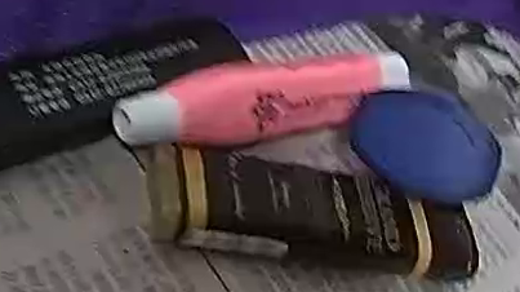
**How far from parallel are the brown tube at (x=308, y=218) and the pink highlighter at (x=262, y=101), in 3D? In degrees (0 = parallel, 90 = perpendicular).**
26 degrees

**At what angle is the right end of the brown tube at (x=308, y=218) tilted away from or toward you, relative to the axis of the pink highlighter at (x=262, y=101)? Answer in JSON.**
{"direction": "toward", "degrees": 16}

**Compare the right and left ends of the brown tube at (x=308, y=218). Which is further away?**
right

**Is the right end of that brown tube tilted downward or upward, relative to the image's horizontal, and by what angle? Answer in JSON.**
{"direction": "down", "degrees": 11}

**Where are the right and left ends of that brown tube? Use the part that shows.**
(x=481, y=253) and (x=133, y=187)

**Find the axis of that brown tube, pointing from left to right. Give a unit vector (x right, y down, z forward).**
(0.92, 0.17, 0.36)

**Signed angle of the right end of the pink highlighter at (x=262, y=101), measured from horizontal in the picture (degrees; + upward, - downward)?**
10

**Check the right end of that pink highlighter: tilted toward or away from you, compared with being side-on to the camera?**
away

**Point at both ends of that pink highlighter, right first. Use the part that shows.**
(x=409, y=75) and (x=113, y=128)

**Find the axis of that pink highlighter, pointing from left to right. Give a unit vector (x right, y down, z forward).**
(0.76, -0.16, 0.62)

